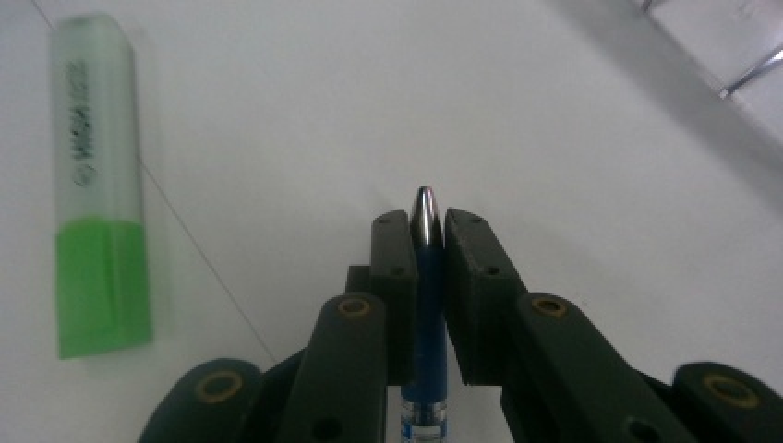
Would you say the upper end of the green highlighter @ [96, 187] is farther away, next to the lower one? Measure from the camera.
Yes
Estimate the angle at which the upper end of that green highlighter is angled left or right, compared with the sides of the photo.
4° left
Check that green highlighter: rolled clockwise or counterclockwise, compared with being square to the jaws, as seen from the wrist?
Counterclockwise
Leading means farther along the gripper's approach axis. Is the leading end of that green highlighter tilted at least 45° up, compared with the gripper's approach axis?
Yes
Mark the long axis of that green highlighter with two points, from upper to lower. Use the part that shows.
[84, 10] and [108, 350]
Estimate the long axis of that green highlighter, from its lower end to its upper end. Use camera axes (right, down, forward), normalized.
[-0.22, -0.95, 0.21]
